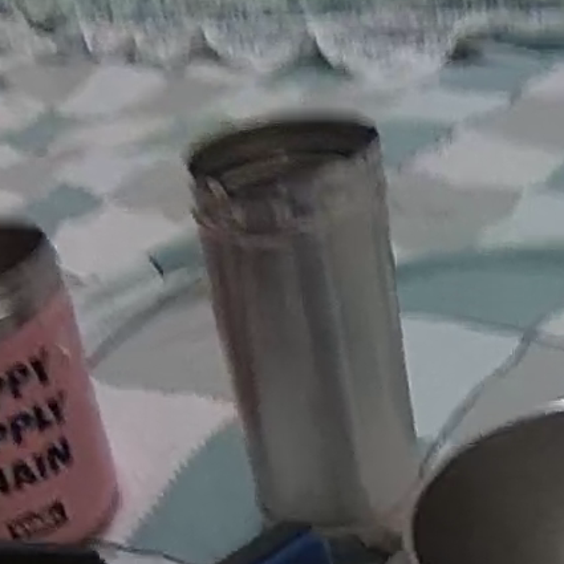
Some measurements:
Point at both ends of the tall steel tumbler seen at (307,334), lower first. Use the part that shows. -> (350,547) and (275,120)
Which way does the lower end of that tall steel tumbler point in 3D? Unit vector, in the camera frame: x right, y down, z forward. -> [0.16, 0.89, 0.42]
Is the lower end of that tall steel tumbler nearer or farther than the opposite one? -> farther
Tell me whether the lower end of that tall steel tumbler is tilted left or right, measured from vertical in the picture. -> right
